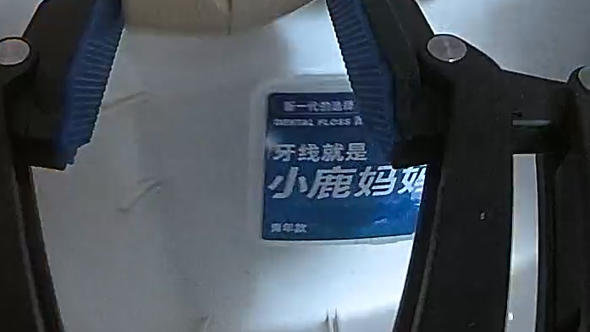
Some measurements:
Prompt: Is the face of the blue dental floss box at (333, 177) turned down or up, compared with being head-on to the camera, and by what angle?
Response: Down by 18°

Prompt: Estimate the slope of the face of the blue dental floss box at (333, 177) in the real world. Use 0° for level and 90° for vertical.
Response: 1°

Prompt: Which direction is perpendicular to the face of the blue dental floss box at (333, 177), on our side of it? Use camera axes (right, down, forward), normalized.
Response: [0.00, 0.29, -0.96]

